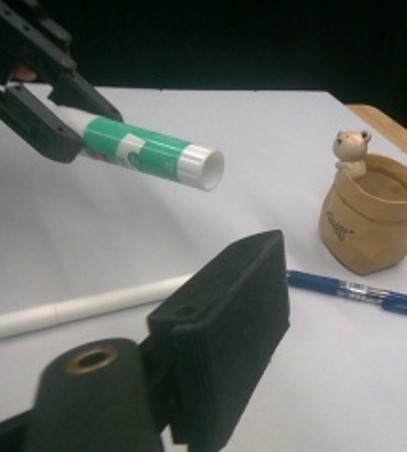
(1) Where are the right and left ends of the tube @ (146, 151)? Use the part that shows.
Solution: (221, 177) and (54, 119)
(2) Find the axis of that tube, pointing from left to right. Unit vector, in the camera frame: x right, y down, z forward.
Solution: [0.84, 0.32, -0.44]
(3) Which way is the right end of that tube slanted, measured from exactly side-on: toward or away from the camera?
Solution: Toward.
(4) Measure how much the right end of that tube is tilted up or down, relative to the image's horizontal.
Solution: Down by 19°.
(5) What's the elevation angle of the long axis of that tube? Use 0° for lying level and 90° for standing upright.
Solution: 2°.
